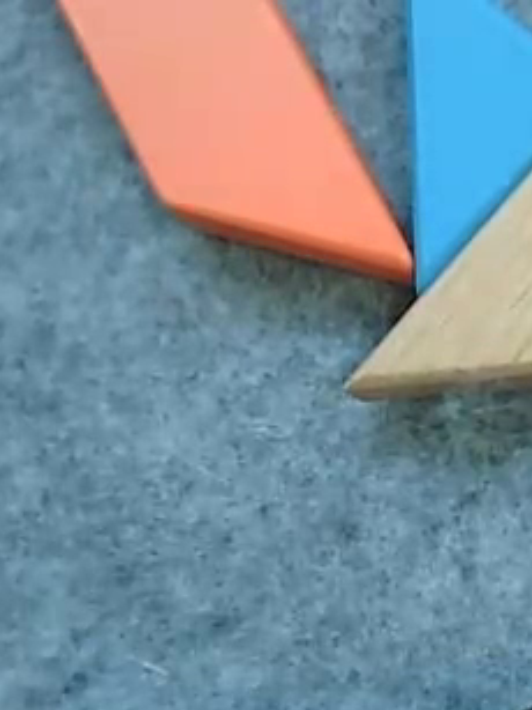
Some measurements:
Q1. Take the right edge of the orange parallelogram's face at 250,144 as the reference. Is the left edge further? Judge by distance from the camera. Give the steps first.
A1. Normal (right, down, forward): [-0.42, -0.24, -0.88]
Result: yes

